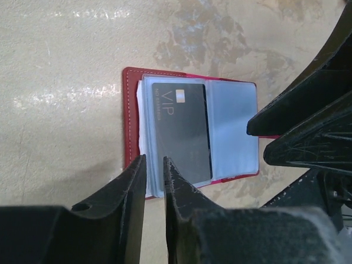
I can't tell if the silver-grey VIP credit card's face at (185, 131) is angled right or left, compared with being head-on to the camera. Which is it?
right
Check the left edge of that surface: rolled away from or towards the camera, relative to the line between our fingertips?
towards
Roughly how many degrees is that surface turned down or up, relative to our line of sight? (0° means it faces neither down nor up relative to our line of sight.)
up by 2 degrees
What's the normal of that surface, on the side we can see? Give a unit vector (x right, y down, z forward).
[0.55, -0.02, -0.84]
